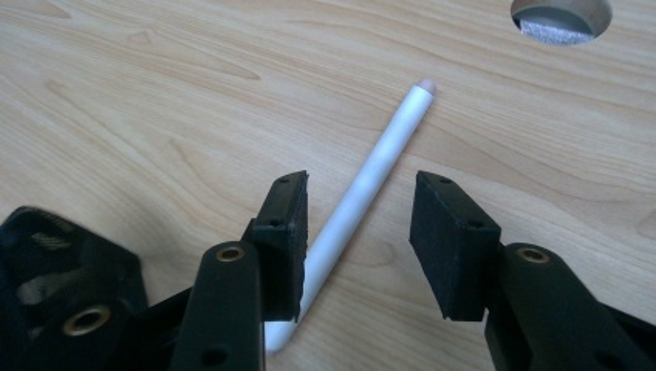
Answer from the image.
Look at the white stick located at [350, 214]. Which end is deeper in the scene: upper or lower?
upper
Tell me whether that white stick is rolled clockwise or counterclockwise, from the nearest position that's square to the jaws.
CW
